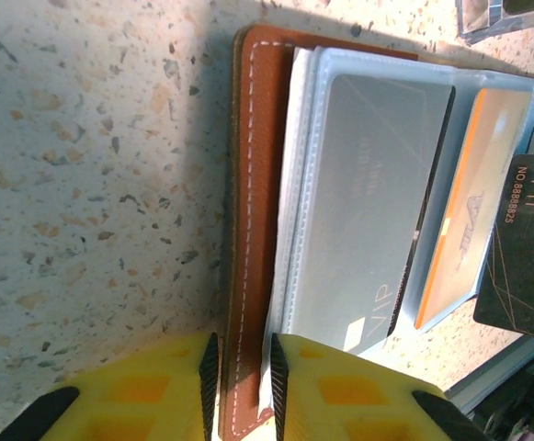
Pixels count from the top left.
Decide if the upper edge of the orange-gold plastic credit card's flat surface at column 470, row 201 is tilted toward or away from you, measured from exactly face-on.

toward me

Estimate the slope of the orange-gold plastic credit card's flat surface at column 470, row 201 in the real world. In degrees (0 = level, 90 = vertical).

4 degrees

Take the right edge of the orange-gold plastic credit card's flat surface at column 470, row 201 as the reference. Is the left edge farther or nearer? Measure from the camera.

nearer

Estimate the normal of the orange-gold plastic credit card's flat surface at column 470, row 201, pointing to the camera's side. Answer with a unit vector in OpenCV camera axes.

[0.64, 0.32, -0.70]

